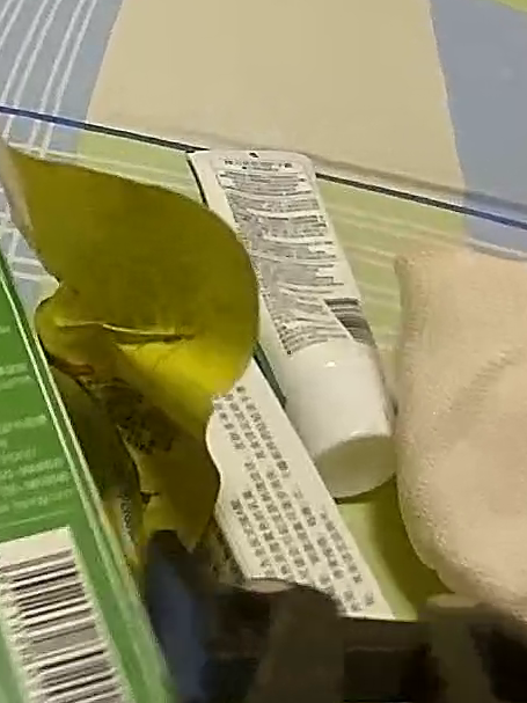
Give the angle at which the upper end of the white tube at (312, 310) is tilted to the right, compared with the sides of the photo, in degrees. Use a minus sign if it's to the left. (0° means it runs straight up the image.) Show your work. Ends: upper (250, 130); lower (365, 492)
Result: -18
